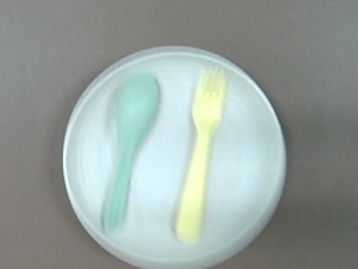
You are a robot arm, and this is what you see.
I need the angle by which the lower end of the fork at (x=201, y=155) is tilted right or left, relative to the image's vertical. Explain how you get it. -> Ends: lower (x=186, y=242); upper (x=215, y=67)
Result: 10° left
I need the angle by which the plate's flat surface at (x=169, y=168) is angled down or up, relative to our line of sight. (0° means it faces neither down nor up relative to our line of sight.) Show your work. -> Normal (right, down, forward): (0.09, 0.07, -0.99)
Result: 7° down
